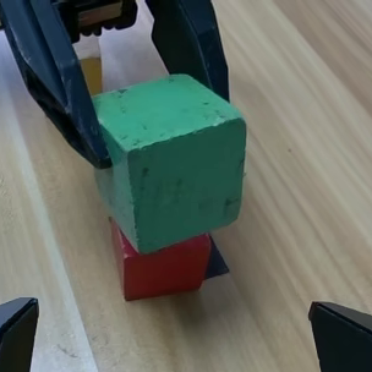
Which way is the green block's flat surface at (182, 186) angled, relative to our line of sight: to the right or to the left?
To the right.

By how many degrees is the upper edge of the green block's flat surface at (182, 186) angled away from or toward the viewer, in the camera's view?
35° toward the viewer.

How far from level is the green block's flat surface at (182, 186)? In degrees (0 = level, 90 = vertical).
76°.

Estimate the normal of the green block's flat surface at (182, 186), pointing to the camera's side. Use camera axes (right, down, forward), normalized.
(0.43, 0.52, -0.74)

